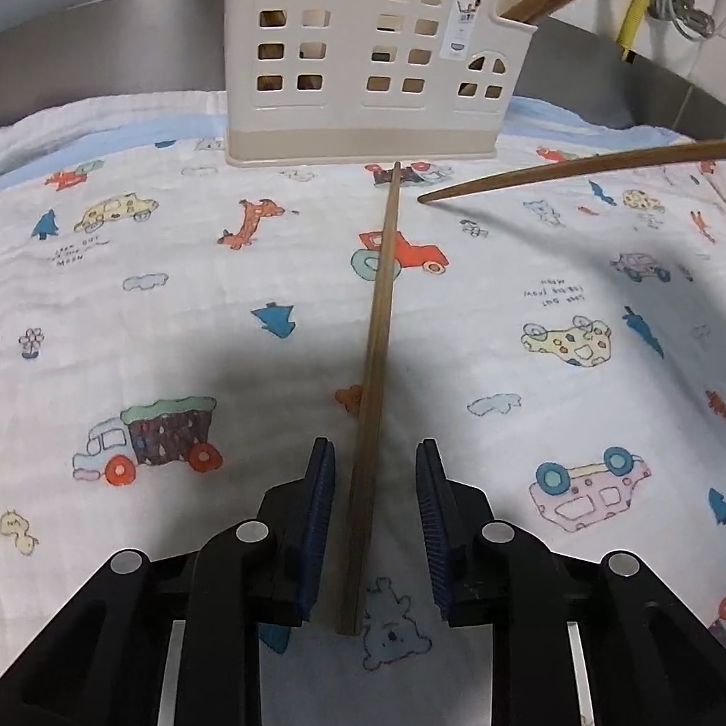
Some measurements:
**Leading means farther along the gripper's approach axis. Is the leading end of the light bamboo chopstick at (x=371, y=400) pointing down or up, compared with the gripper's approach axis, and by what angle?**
37 degrees up

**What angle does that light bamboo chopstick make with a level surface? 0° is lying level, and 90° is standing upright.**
0 degrees

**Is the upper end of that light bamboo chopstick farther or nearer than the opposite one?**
Farther

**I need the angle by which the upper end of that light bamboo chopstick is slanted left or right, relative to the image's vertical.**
6 degrees right

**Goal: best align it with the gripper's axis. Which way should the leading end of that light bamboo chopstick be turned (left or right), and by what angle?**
Turn it 6 degrees left

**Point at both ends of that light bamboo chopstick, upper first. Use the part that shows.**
(x=396, y=162) and (x=347, y=635)

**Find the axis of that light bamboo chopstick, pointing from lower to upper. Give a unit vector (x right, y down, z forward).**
x=0.10, y=-0.81, z=0.58

